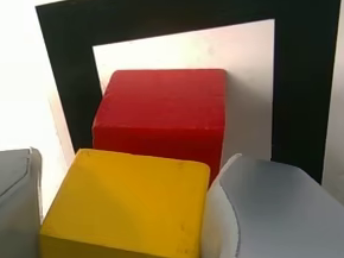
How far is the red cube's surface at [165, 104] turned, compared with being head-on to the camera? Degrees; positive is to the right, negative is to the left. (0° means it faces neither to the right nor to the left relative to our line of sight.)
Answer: -1
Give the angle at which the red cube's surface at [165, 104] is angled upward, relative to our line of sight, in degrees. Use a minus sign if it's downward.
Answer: 60
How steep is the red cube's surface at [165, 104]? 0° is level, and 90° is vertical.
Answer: 89°
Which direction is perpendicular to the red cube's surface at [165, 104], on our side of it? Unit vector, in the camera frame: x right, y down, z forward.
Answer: [0.01, -0.84, -0.54]
